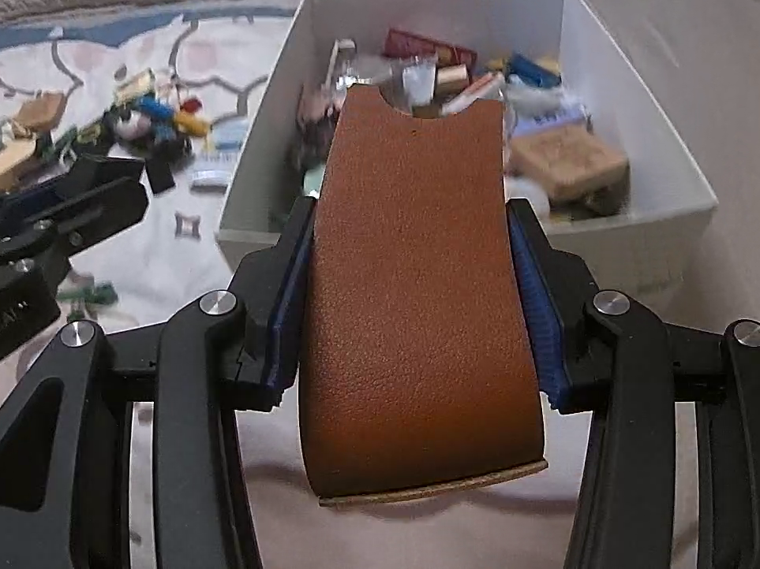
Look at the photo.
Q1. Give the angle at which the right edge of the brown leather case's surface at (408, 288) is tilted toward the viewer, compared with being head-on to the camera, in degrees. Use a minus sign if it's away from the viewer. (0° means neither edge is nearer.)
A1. 0

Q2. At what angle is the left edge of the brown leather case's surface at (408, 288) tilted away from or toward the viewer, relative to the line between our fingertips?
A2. 0 degrees

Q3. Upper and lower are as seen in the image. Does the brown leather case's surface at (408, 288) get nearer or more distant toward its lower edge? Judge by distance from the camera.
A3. nearer

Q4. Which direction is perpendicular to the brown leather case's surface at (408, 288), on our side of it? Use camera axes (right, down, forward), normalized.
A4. (-0.04, -0.46, -0.88)

